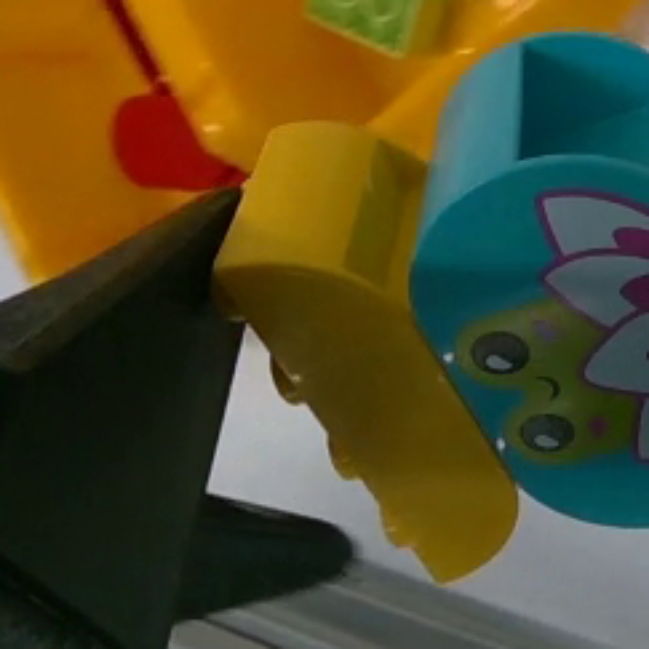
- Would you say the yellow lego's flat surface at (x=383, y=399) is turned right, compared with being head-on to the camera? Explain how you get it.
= Normal (right, down, forward): x=-0.24, y=0.67, z=-0.71
Result: no
